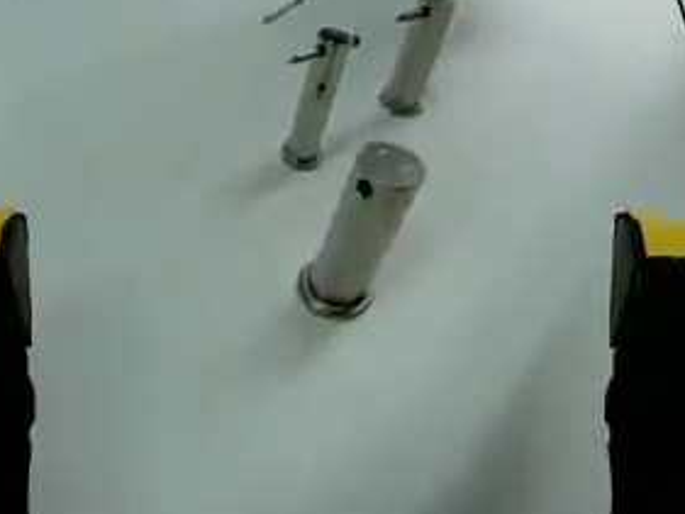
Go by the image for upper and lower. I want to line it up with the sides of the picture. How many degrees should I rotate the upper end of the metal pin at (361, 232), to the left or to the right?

Turn it left by 24°

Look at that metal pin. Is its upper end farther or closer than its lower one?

Closer

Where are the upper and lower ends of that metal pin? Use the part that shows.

(398, 145) and (322, 317)

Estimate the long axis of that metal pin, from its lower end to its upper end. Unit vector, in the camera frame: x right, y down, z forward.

(0.25, -0.61, -0.76)

